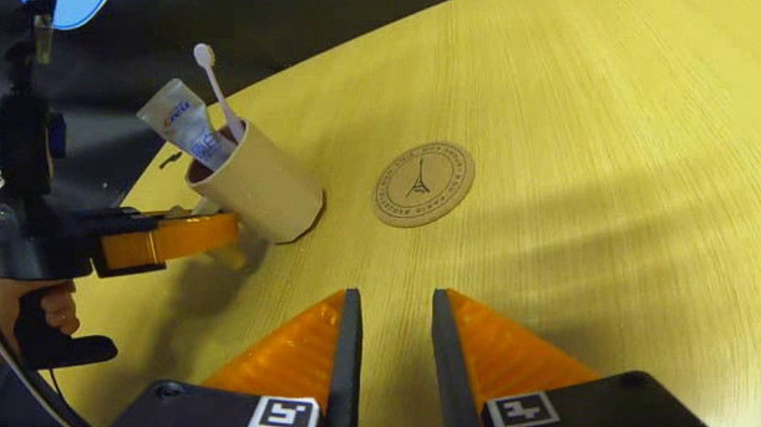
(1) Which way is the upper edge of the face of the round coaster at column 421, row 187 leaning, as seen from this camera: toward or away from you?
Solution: Away.
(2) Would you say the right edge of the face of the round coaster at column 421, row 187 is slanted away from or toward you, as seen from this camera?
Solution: Toward.
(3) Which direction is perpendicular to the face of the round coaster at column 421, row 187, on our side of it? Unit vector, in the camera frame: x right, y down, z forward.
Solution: [-0.50, -0.55, -0.67]
